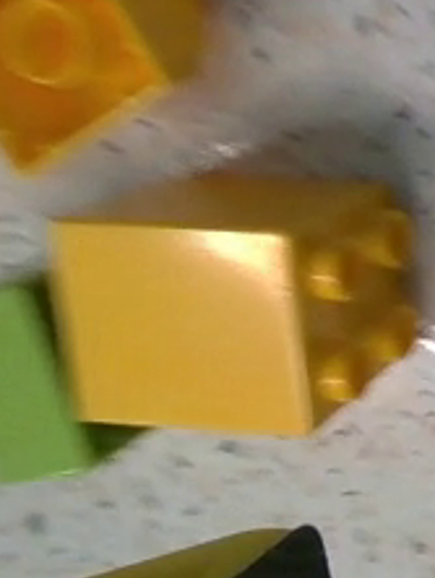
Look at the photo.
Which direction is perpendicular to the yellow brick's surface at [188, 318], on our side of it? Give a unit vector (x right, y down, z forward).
(-0.55, 0.30, -0.78)

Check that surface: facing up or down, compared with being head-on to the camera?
Down.

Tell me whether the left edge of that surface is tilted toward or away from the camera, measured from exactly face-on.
Away.

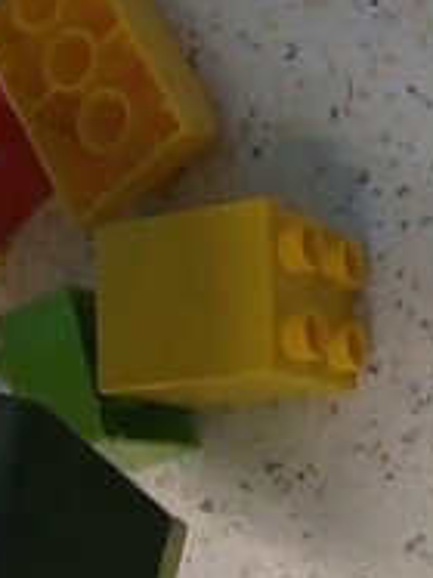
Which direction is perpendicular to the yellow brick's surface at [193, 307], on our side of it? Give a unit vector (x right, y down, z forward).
(-0.55, -0.17, -0.81)

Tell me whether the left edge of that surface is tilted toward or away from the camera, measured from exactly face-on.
Away.

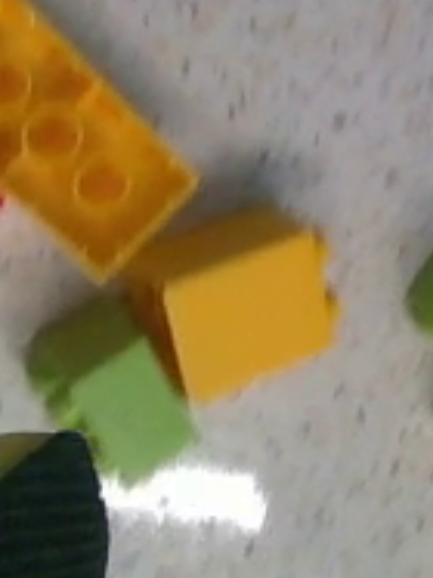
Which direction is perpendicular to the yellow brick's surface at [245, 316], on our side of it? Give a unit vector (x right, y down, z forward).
(0.36, 0.29, -0.89)

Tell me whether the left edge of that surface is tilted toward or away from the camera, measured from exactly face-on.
Toward.

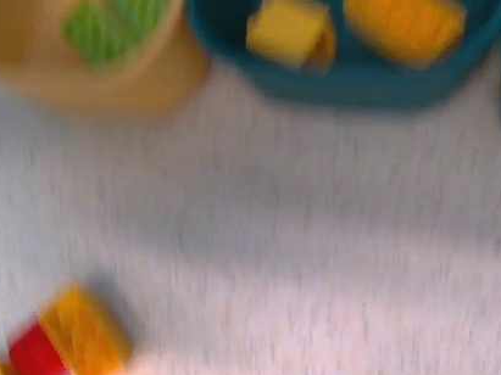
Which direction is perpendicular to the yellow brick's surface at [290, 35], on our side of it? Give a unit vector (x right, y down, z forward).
(-0.30, -0.33, -0.89)

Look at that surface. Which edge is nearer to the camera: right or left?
Right.

